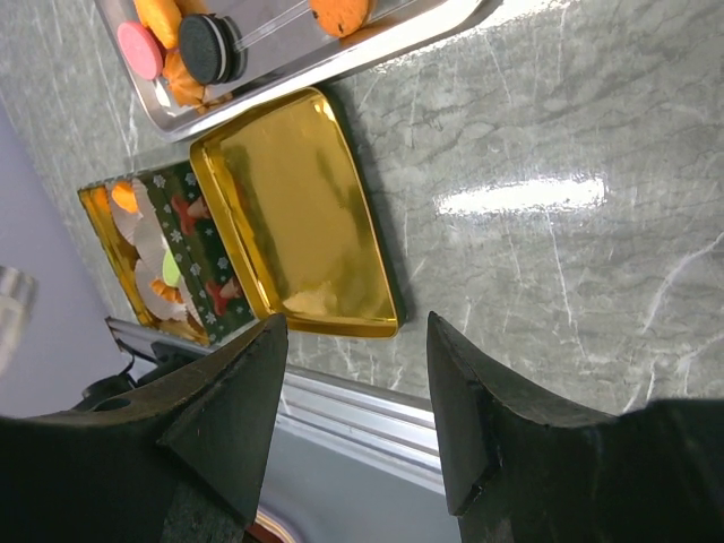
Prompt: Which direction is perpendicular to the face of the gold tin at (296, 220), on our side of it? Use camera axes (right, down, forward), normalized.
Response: [-0.62, 0.42, -0.66]

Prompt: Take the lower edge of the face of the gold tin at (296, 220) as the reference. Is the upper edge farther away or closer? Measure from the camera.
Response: closer

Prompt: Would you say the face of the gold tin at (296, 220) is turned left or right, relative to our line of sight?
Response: left

